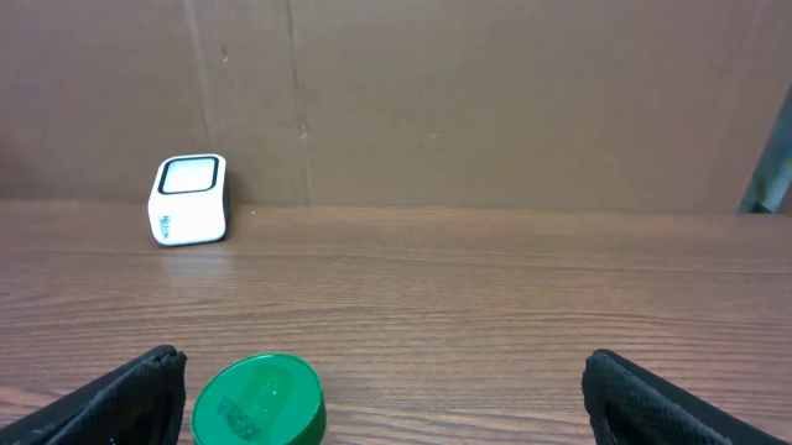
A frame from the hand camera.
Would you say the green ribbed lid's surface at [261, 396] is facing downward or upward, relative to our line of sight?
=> Up.
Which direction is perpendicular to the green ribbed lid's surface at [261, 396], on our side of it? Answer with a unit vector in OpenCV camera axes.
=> (0.01, -0.89, -0.46)
